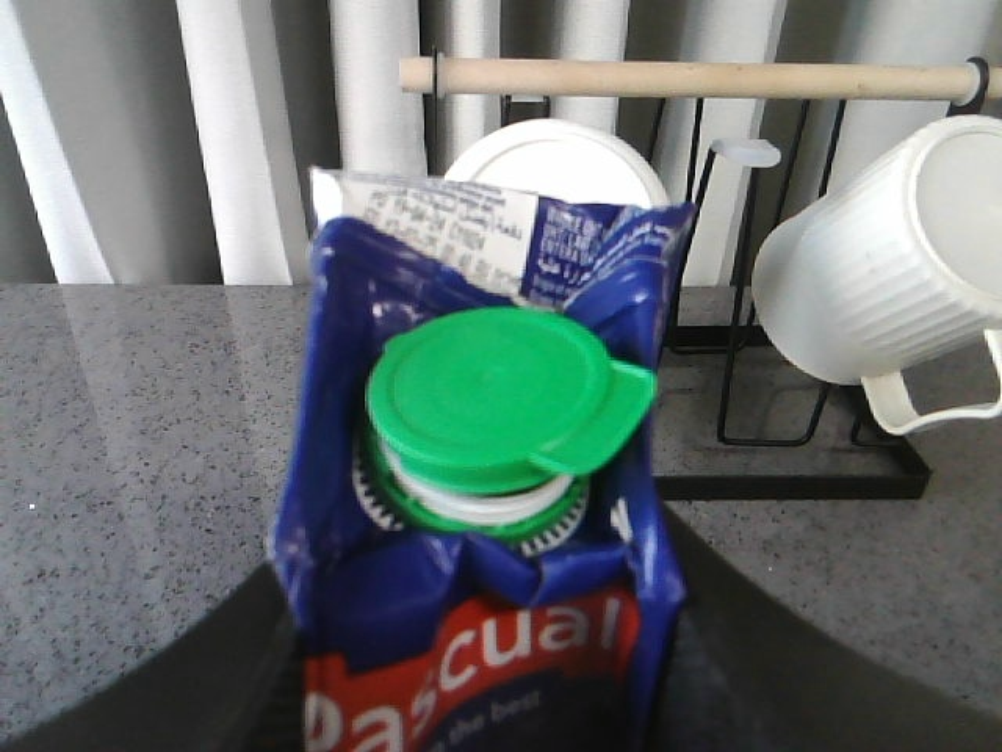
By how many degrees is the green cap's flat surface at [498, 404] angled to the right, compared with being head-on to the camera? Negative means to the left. 1
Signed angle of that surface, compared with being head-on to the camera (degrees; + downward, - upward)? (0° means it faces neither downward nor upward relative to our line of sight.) -41
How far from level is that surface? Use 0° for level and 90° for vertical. 11°.
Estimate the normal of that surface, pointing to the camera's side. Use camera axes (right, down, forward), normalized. (0.02, -0.69, -0.72)
